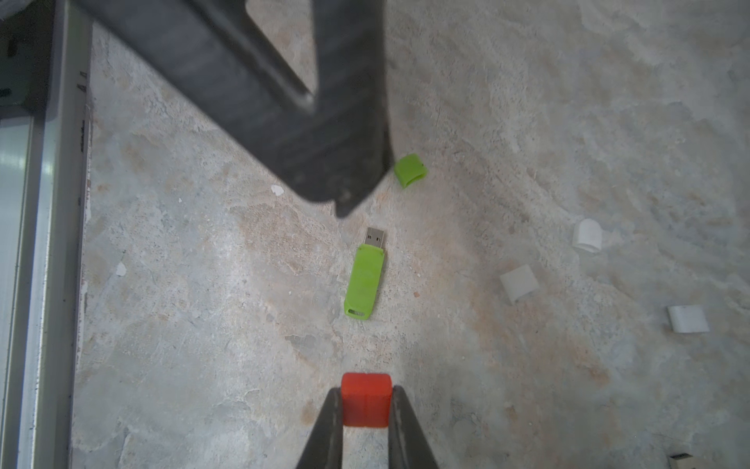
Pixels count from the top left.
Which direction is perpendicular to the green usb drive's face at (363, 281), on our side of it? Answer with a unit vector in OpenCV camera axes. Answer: (0.08, -0.27, -0.96)
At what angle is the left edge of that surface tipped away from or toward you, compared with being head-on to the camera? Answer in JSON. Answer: {"direction": "toward", "degrees": 2}
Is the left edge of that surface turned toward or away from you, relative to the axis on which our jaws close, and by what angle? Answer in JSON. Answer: {"direction": "toward", "degrees": 3}
